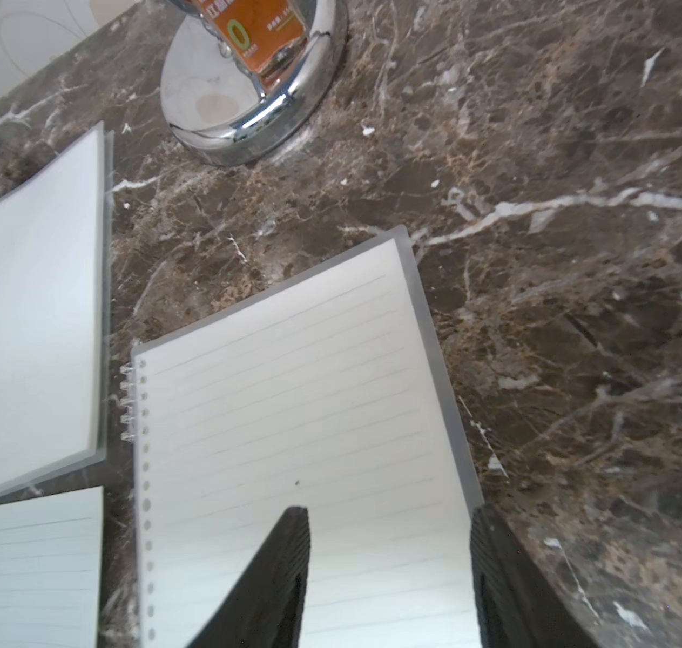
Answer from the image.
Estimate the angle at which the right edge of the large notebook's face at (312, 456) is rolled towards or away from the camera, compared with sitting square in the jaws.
21° towards the camera
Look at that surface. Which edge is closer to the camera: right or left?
The right edge
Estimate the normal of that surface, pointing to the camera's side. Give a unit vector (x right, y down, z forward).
(-0.47, -0.23, -0.85)
